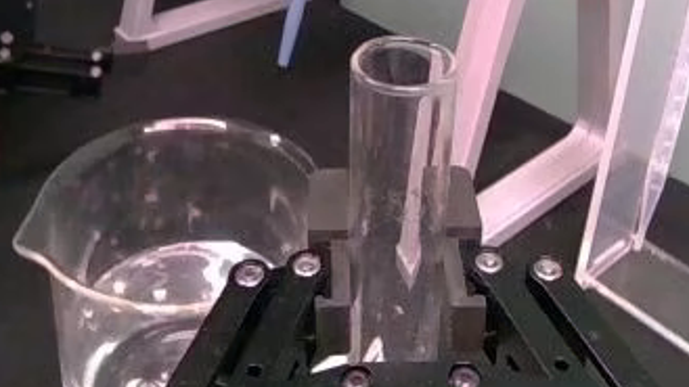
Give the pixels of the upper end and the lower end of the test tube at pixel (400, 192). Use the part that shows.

(406, 38) and (394, 363)

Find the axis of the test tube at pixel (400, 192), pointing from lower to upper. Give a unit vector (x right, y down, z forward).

[0.02, -0.85, -0.53]

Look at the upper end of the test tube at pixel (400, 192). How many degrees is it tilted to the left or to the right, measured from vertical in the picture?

right by 2 degrees

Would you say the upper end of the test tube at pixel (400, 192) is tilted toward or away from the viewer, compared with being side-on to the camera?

toward

